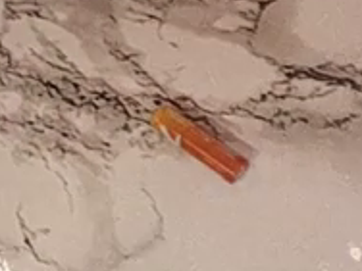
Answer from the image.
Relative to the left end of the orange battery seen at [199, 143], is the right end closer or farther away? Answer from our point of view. Closer.
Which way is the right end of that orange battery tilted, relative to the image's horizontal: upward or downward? Down.
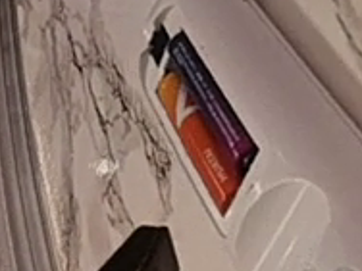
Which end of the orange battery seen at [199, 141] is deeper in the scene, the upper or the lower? Upper.
